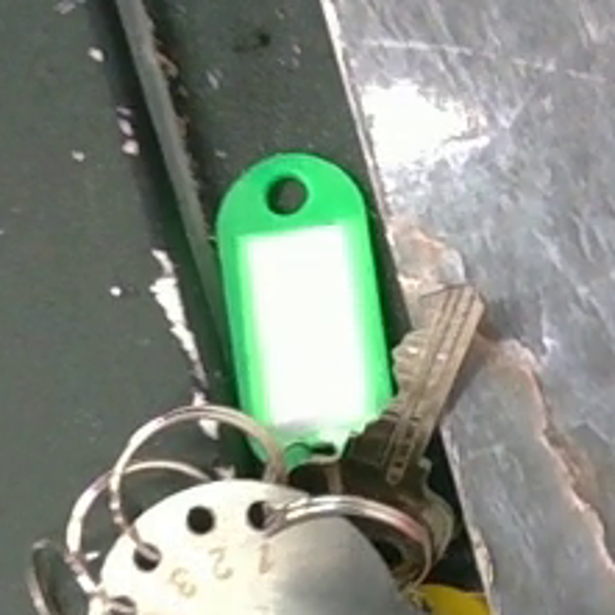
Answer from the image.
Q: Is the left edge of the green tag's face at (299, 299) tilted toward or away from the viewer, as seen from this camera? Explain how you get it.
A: Normal (right, down, forward): (-0.21, -0.08, -0.97)
Result: Away.
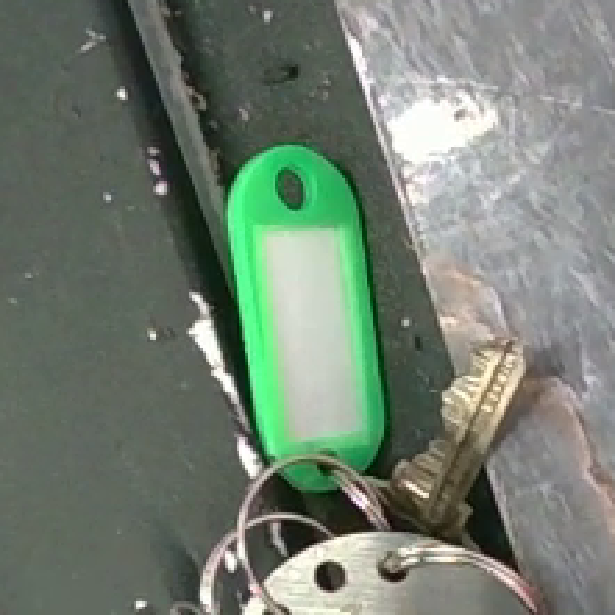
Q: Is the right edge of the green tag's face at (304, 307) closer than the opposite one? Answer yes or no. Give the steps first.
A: Normal (right, down, forward): (-0.15, -0.08, -0.99)
Result: Yes.
